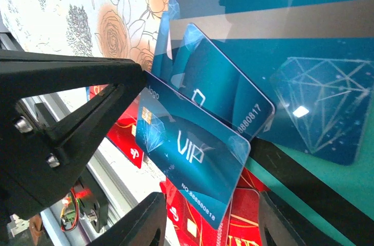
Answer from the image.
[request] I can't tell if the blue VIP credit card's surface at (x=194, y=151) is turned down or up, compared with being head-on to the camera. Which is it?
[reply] down
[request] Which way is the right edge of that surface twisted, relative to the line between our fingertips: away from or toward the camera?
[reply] toward
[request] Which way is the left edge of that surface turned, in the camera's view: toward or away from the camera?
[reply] away
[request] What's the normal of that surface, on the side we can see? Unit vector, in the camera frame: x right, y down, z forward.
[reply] (-0.76, 0.15, -0.64)
